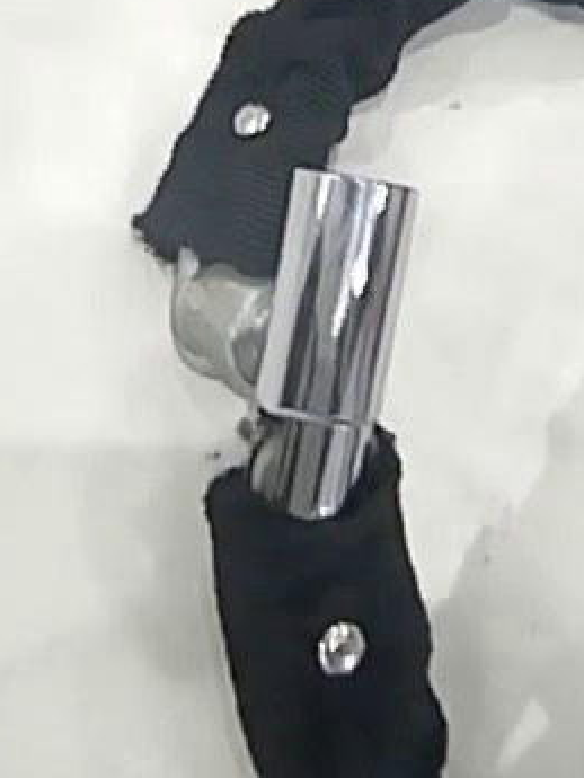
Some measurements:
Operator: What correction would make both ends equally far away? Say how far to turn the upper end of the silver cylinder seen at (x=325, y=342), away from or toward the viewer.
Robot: Turn it 3° away from the viewer.
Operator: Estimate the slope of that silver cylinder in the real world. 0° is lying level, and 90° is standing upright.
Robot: 14°.
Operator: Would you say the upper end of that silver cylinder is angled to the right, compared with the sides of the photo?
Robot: Yep.
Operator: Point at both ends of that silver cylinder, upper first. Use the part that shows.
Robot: (x=349, y=173) and (x=301, y=517)
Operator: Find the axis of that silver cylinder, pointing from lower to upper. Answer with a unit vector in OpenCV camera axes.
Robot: [0.14, -0.98, -0.10]
